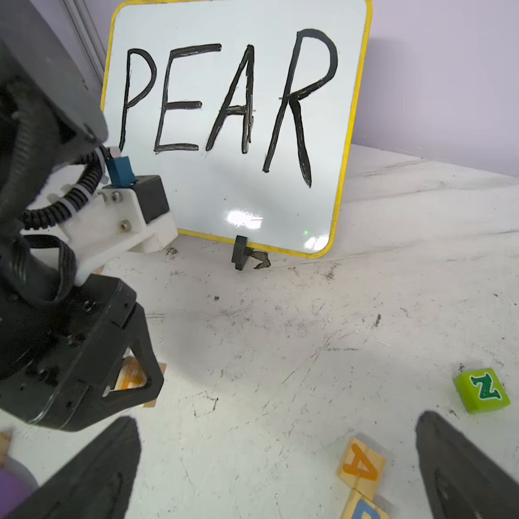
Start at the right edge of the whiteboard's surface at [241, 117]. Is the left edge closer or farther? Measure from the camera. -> Farther
